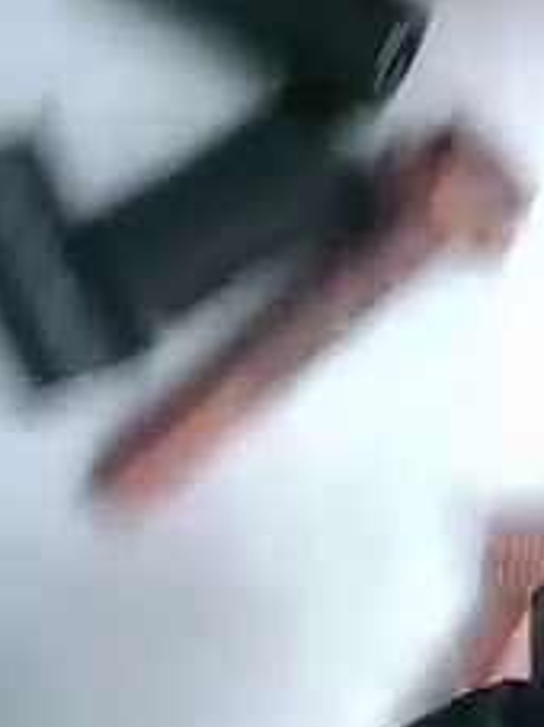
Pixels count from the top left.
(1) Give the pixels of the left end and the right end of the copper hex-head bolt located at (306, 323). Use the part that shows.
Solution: (104, 501) and (500, 152)
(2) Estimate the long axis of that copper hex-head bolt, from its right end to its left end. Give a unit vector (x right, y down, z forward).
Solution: (-0.68, 0.62, 0.39)
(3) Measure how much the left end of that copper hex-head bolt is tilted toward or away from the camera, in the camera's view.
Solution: Away by 21°.
